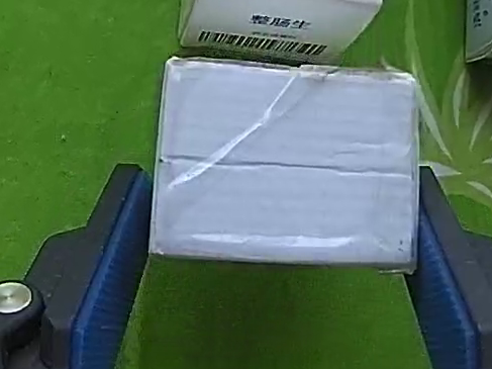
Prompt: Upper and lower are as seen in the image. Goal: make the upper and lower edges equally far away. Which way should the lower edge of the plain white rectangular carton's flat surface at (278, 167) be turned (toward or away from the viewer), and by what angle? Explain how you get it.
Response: Normal (right, down, forward): (0.06, -0.06, -1.00)
Result: turn it away from the viewer by 5 degrees

